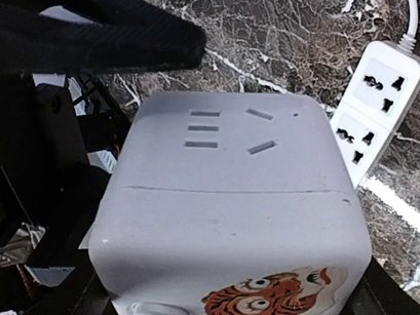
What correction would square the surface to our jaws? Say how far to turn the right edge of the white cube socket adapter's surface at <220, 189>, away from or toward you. turn it toward me by 2°
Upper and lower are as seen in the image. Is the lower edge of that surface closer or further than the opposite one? closer
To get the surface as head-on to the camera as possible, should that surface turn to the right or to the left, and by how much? 0°
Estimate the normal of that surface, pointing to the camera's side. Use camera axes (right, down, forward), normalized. (-0.01, -0.74, -0.67)
